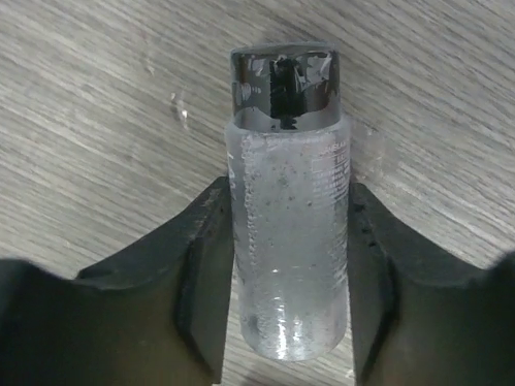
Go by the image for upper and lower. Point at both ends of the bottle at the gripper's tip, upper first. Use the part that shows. (x=282, y=43) and (x=296, y=360)
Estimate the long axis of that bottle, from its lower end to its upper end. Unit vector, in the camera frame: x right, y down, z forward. [-0.06, -0.92, -0.37]
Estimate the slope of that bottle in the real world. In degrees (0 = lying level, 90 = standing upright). 1 degree
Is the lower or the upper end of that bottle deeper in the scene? lower
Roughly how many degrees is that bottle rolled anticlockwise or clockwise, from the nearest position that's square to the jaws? 3 degrees anticlockwise
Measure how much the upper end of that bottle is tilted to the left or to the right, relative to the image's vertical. 2 degrees left
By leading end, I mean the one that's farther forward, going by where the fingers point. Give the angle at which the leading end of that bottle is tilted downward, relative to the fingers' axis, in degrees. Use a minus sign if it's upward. -56
